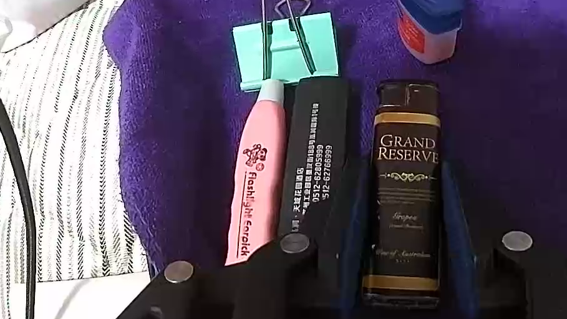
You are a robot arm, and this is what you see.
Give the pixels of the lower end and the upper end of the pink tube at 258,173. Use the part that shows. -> 248,268 and 275,79
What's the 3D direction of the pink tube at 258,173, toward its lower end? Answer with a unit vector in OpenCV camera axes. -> x=-0.13, y=0.90, z=-0.41
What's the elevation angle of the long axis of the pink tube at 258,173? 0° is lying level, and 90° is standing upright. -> 1°
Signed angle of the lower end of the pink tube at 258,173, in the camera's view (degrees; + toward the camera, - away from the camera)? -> 23
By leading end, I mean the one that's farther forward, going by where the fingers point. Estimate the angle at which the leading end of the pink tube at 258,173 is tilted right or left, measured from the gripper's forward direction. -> 2° left
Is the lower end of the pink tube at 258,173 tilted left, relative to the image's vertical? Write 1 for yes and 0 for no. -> 1
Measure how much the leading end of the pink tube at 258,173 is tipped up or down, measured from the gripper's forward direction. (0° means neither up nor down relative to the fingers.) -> 36° up
